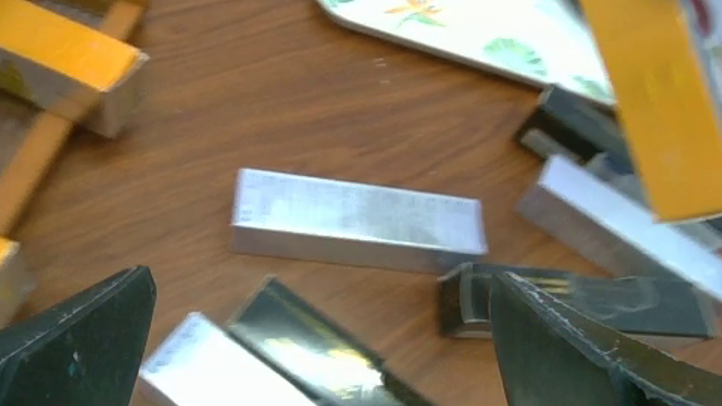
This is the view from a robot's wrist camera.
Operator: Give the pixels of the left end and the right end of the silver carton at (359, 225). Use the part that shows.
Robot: (233, 208) and (486, 243)
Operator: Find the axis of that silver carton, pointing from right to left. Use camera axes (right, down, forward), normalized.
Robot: (-0.97, -0.14, -0.22)
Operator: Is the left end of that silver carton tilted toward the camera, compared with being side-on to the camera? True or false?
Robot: True.
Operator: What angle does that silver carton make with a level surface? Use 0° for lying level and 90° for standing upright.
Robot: 0°.
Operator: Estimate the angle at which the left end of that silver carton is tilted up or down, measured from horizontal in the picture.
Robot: Up by 8°.
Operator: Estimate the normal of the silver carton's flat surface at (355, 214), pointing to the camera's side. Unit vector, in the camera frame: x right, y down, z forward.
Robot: (0.26, -0.50, -0.83)
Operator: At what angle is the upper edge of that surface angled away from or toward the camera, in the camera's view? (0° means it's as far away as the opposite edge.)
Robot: Away by 30°.
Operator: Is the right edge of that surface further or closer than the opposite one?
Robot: Further.
